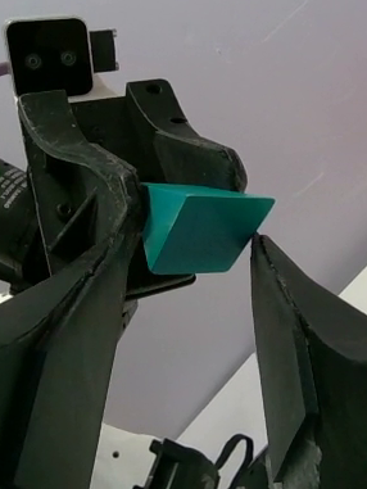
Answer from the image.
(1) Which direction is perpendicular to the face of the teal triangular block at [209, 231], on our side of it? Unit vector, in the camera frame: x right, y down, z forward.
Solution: [0.17, 0.67, -0.73]
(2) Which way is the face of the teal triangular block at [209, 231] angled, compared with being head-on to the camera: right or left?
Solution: Right
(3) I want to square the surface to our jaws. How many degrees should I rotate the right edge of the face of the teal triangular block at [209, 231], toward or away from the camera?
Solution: Turn it toward the camera by 12 degrees
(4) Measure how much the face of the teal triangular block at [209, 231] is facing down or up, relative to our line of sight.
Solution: Down by 42 degrees
